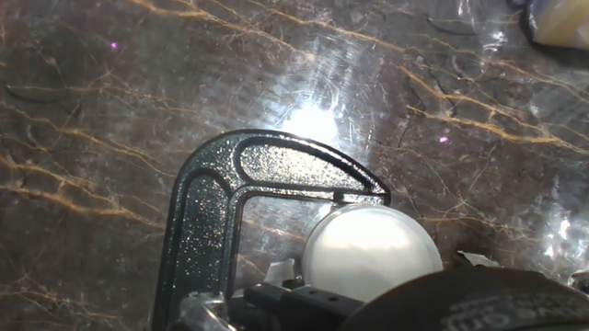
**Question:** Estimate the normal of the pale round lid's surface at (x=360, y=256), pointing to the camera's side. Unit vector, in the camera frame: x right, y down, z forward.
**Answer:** x=-0.02, y=-0.13, z=-0.99

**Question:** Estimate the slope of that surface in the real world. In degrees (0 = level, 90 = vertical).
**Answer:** 3°

